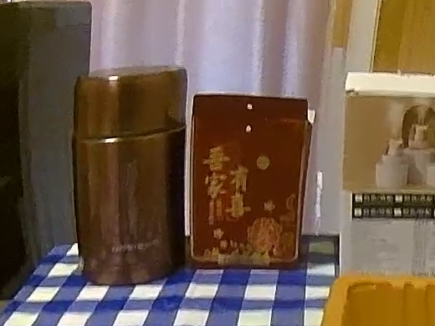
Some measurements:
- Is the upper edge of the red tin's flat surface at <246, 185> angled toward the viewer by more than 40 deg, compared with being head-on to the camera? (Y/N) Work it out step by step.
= Normal (right, down, forward): (-0.15, 0.23, -0.96)
Result: N
